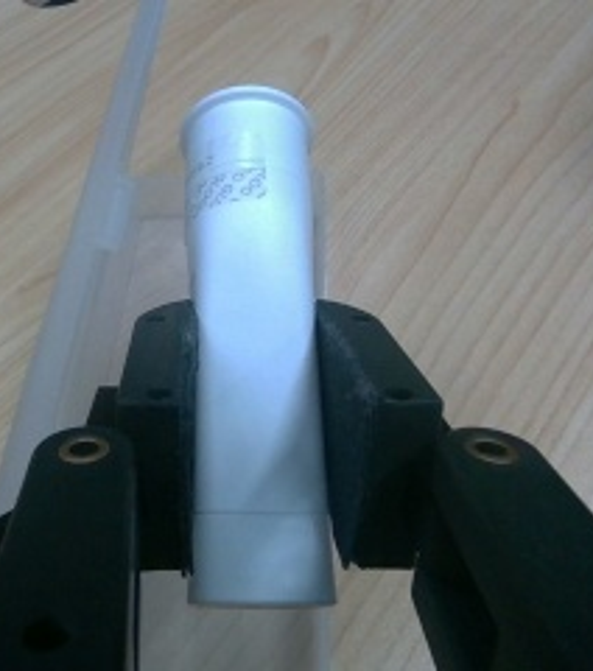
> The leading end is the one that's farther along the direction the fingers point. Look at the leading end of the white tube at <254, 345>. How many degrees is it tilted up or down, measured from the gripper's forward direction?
52° up
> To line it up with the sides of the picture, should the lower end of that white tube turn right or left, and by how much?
Turn it 1° left
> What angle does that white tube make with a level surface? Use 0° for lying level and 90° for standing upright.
13°
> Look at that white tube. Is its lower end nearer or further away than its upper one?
Nearer
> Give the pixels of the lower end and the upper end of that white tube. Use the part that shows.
<260, 606> and <248, 87>
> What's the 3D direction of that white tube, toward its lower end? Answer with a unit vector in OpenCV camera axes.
[0.04, 0.94, -0.35]
